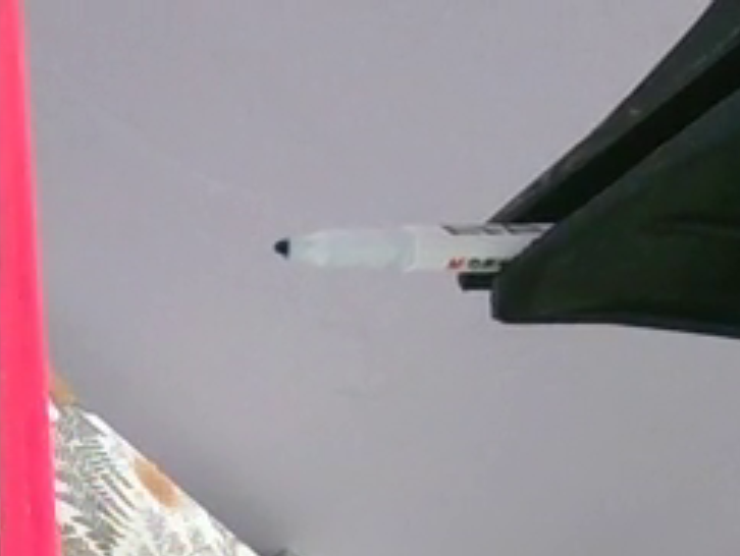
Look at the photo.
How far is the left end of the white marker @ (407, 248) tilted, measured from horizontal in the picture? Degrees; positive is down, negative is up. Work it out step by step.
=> Ends: left (276, 250); right (543, 247)
Result: 1
